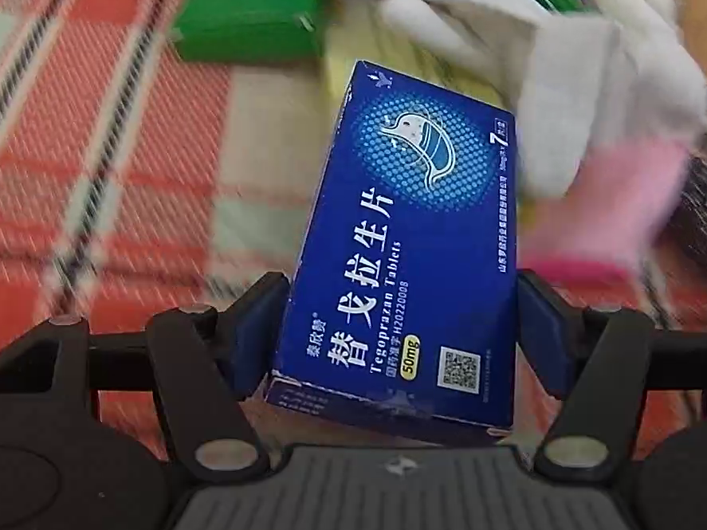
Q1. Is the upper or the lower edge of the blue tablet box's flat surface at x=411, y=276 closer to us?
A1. Lower

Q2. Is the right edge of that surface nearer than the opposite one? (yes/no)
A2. No

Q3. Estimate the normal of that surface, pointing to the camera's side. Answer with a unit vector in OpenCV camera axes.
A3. [0.22, -0.44, -0.87]

